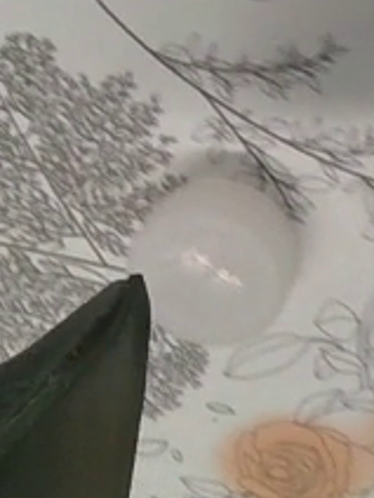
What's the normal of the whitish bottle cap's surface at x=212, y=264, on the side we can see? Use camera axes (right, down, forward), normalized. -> [-0.28, 0.47, -0.84]
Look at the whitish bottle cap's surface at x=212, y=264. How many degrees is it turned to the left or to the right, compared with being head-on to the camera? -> left by 17 deg
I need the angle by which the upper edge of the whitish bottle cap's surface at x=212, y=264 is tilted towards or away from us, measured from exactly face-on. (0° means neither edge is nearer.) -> towards by 30 deg
